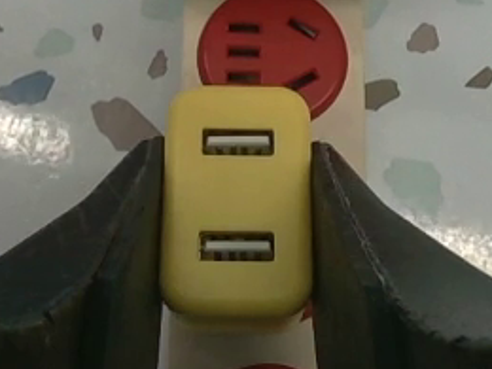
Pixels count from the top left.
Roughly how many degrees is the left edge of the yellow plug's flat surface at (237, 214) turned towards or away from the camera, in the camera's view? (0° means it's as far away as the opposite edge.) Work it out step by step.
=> Normal (right, down, forward): [0.03, -0.16, -0.99]
Result: 1 degree towards the camera
